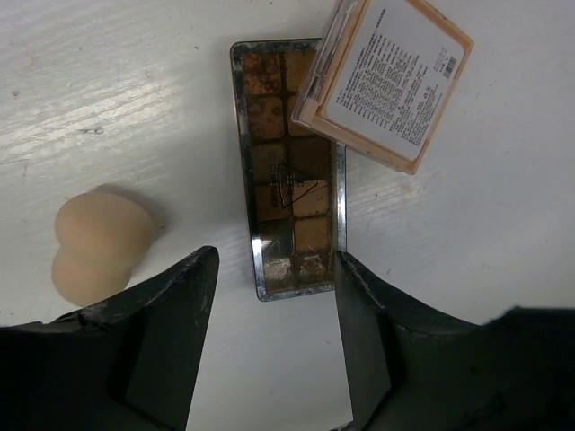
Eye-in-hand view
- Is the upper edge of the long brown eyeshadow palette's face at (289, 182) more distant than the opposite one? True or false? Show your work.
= Normal (right, down, forward): [0.19, 0.33, -0.92]
Result: False
